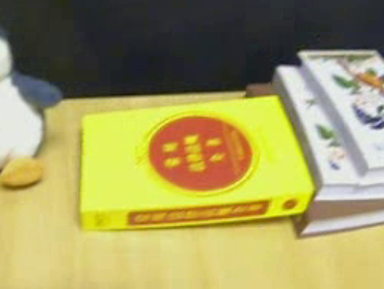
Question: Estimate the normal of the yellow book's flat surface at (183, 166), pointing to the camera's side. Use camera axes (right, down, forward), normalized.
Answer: (0.05, -0.71, -0.70)

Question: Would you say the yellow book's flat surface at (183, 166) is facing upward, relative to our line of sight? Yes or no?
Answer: Yes.

